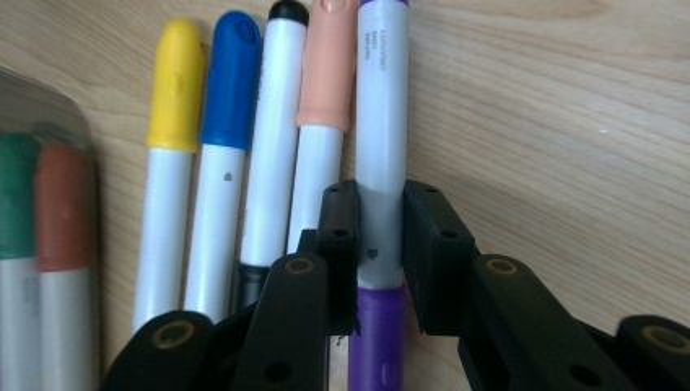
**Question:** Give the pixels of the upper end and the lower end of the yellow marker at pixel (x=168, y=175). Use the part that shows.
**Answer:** (x=186, y=21) and (x=152, y=328)

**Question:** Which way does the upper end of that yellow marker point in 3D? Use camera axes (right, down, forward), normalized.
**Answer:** [0.13, -0.99, -0.04]

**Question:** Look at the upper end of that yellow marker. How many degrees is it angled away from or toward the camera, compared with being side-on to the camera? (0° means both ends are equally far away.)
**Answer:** 3° toward.

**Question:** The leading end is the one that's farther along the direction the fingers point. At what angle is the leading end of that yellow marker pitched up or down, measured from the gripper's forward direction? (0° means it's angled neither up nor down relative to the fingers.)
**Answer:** 74° up.

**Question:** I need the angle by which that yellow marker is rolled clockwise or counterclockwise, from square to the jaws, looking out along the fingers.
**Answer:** 7° clockwise.

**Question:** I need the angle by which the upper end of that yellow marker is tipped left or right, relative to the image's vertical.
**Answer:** 6° right.

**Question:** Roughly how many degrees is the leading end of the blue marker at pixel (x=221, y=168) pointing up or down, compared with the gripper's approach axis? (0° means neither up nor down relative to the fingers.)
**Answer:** 74° up.

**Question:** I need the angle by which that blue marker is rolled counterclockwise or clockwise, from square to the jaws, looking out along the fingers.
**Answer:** 7° clockwise.

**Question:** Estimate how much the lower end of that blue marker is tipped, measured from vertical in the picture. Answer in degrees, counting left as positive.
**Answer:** 6

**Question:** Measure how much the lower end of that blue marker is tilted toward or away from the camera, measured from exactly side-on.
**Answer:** 0°.

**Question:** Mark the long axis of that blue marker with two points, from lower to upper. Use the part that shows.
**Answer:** (x=206, y=321) and (x=239, y=12)

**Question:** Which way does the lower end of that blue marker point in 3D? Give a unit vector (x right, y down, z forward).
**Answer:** [-0.12, 0.99, 0.04]

